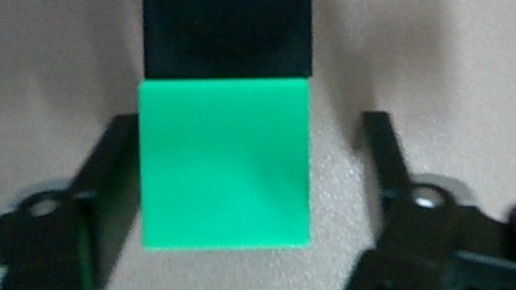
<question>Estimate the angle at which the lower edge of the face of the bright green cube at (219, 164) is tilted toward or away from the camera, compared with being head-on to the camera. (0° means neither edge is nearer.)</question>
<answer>Away by 19°</answer>
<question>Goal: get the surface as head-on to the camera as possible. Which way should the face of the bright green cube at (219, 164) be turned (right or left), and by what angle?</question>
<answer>Turn it right by 4°</answer>
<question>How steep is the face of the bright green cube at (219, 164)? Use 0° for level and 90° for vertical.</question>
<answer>4°</answer>
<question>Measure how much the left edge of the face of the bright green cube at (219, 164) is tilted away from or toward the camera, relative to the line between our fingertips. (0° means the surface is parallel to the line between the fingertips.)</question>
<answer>Toward by 2°</answer>
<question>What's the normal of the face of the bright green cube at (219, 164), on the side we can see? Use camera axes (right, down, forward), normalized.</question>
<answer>[-0.01, 0.30, -0.95]</answer>
